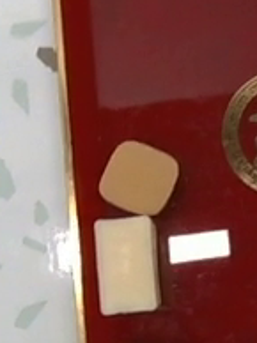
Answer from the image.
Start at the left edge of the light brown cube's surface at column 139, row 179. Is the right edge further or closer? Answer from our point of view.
Closer

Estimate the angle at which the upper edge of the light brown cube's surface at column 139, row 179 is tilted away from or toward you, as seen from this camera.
Away by 11 degrees

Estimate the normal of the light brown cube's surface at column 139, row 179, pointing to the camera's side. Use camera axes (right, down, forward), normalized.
(-0.24, -0.20, -0.95)

